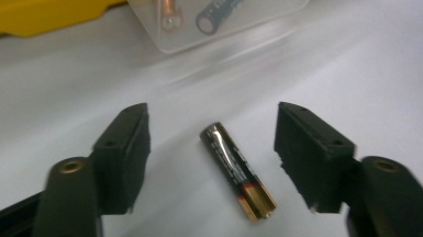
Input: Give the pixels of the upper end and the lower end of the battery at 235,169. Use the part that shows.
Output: 209,125 and 265,218
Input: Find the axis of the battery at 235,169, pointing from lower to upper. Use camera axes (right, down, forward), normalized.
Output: x=-0.51, y=-0.82, z=0.28
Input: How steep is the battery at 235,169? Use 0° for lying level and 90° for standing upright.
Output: 1°
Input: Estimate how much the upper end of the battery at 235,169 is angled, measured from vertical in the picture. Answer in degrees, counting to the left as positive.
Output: 31
